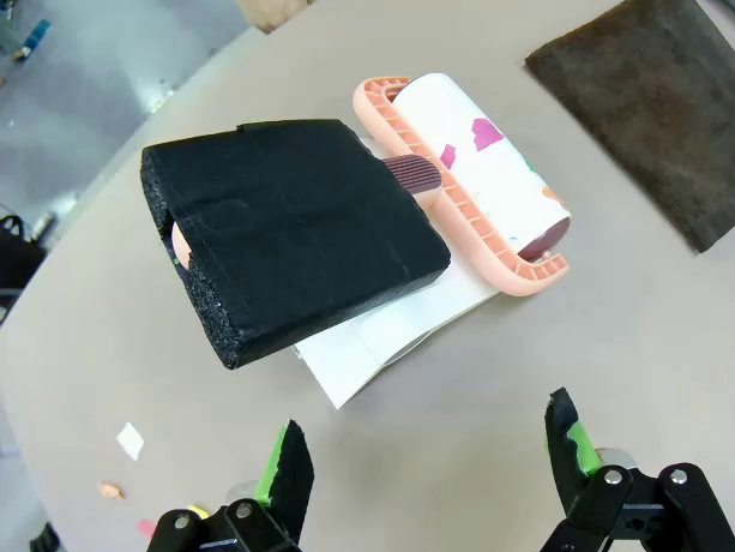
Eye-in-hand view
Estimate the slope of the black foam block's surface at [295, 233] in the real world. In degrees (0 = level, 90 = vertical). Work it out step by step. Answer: Normal (right, down, forward): [0.37, -0.52, -0.77]
Up: [-0.21, -0.18, -0.96]
Result: 41°
